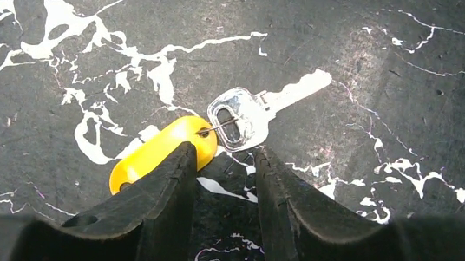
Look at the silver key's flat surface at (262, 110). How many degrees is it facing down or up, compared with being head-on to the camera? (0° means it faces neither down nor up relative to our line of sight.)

5 deg up.

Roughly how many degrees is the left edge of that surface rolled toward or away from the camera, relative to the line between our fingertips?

1 deg toward the camera.

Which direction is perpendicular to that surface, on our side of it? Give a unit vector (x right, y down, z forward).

[0.03, -0.04, -1.00]

